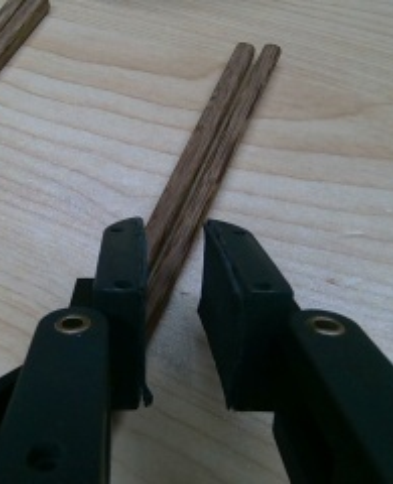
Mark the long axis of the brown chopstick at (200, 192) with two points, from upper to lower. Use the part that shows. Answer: (271, 44) and (134, 326)
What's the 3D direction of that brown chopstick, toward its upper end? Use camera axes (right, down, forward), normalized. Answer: x=0.37, y=-0.81, z=0.45
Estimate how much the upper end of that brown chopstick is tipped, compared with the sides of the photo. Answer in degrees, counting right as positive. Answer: 26
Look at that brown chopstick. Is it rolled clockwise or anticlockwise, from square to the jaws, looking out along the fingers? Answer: clockwise
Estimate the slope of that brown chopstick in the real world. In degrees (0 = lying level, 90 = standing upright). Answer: 0°
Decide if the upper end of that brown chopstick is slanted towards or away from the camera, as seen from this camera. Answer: away
